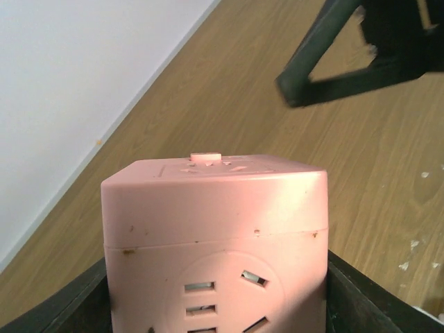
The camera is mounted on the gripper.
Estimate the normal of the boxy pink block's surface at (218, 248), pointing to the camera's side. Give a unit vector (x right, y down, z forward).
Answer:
(0.13, 0.10, -0.99)
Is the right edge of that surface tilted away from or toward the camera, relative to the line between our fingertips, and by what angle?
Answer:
8° away from the camera.
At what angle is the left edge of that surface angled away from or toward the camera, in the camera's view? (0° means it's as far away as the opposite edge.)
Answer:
8° toward the camera.
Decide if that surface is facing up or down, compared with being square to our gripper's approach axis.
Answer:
Up.
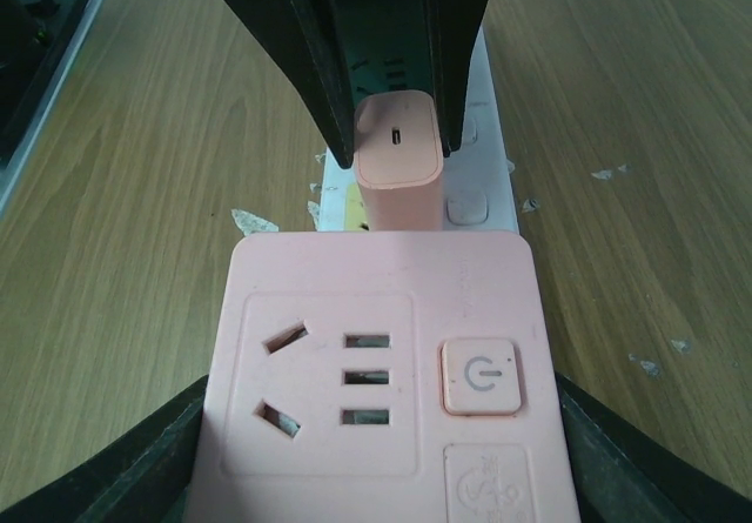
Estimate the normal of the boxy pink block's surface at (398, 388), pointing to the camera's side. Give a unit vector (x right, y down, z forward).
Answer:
(-0.04, -0.44, -0.90)
